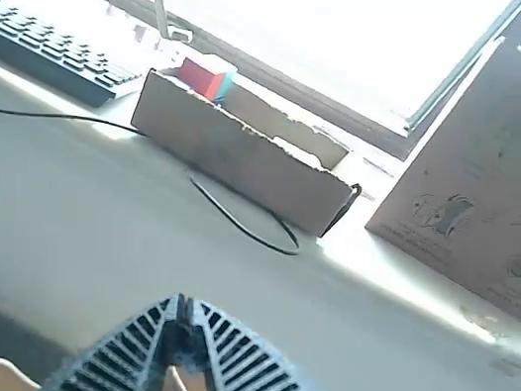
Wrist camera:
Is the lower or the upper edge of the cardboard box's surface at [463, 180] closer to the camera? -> upper
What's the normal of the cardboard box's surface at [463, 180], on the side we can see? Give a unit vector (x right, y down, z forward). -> x=-0.30, y=0.30, z=-0.91
